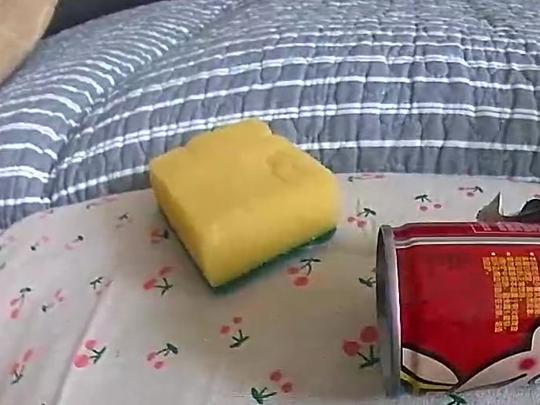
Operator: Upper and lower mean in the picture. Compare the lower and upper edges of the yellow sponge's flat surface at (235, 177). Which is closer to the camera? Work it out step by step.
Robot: Normal (right, down, forward): (-0.09, -0.83, -0.55)
Result: lower
